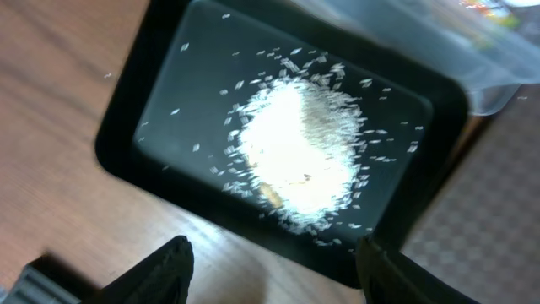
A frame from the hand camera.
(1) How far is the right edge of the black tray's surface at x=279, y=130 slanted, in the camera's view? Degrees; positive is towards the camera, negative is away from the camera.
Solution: 2
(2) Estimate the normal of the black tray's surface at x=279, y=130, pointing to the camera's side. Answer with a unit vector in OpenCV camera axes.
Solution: x=-0.07, y=0.07, z=-1.00
